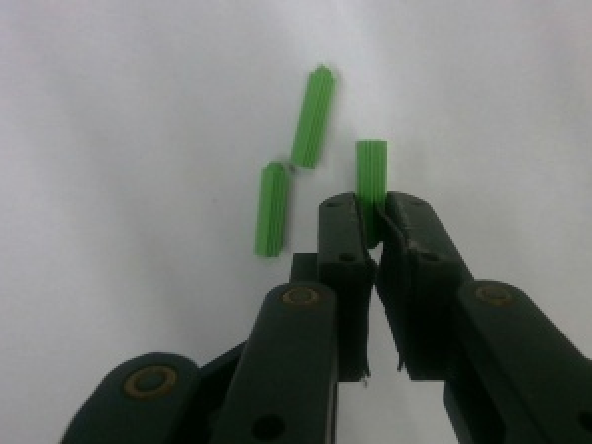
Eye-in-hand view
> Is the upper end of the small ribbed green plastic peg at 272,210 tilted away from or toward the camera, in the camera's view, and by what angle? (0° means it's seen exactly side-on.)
Toward by 8°
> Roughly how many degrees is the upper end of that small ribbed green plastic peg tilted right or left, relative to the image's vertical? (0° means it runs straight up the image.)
Right by 5°
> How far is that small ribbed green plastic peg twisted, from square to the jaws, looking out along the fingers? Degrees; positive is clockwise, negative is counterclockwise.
6
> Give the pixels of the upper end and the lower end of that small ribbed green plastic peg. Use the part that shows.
276,163 and 268,256
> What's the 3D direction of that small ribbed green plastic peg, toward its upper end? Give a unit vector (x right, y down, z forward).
[0.09, -0.98, -0.15]
